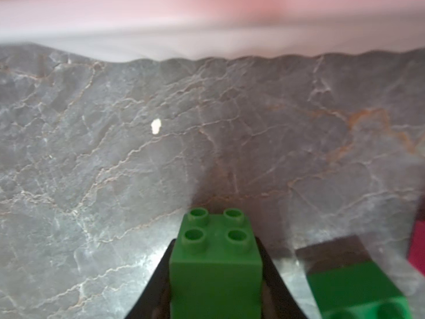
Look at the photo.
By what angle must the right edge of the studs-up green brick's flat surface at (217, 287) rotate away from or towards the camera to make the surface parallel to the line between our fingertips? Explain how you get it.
Normal (right, down, forward): (-0.03, 0.21, -0.98)
Line between the fingertips: (1.00, 0.00, 0.02)
Result: Turn it 3 deg away from the camera.
